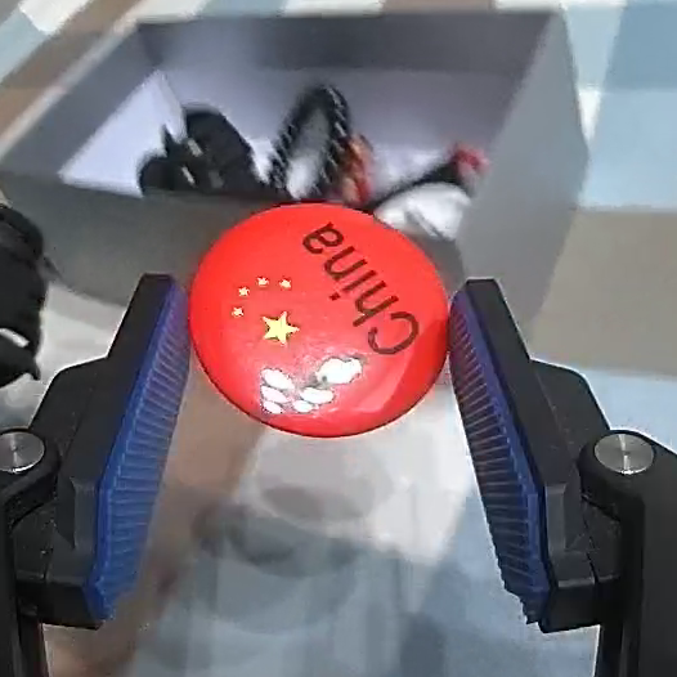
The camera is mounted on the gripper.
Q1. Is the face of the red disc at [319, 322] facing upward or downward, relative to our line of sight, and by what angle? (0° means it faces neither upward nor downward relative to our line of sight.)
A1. 23 degrees up

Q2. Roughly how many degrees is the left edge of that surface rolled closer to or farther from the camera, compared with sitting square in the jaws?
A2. 4 degrees closer

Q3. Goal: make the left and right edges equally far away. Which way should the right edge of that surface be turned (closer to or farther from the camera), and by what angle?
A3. turn it 5 degrees closer to the camera

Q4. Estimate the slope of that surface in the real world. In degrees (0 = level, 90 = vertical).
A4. 29 degrees

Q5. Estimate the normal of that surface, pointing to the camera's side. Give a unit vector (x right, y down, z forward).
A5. (0.10, -0.37, -0.93)

